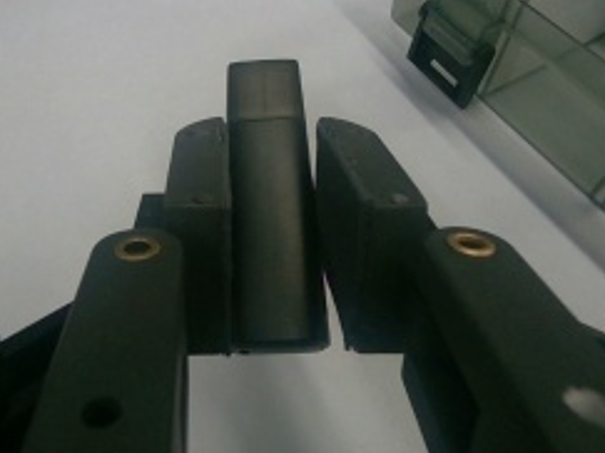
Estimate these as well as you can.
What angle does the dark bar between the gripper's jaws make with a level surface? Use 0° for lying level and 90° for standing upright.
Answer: 0 degrees.
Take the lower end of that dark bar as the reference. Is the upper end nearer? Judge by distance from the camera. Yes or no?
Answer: No.
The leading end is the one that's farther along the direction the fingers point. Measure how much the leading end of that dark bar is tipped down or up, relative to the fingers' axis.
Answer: 39 degrees up.
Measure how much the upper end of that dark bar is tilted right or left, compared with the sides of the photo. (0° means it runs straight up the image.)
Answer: 4 degrees left.
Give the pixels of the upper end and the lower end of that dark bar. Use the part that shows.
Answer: (261, 61) and (283, 351)
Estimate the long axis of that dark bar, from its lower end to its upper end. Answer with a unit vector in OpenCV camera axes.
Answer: [-0.09, -0.88, 0.47]
